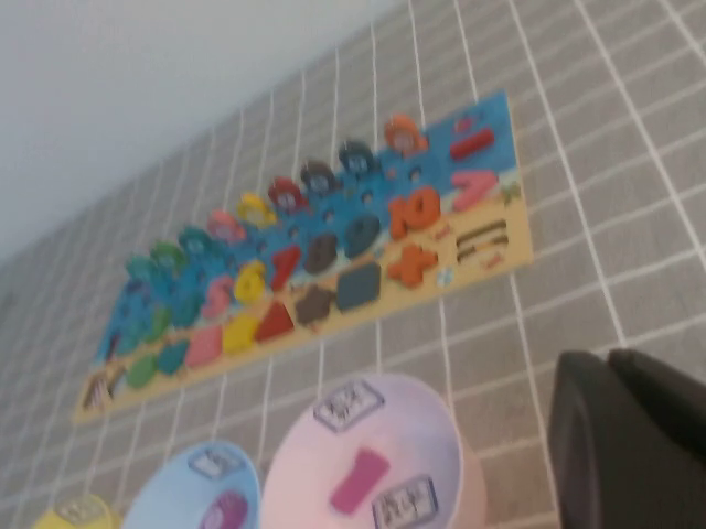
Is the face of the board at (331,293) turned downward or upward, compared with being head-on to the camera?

up

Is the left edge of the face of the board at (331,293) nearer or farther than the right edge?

farther

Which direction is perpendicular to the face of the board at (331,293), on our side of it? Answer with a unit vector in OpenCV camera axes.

(-0.59, -0.55, -0.59)

